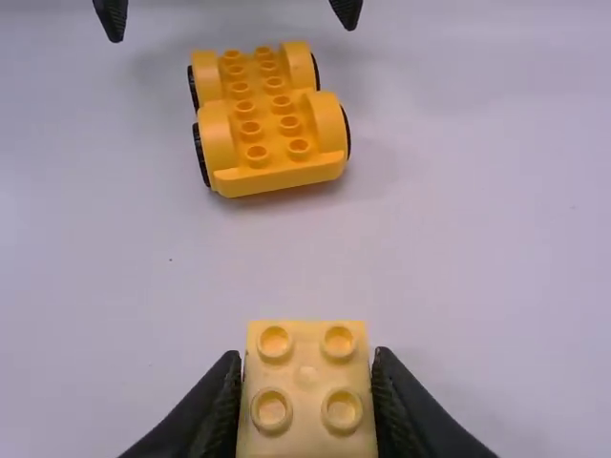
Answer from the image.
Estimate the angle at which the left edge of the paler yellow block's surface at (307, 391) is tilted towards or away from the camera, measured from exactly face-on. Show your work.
Normal (right, down, forward): [0.01, -0.65, -0.76]
Result: Towards the camera by 1 degree.
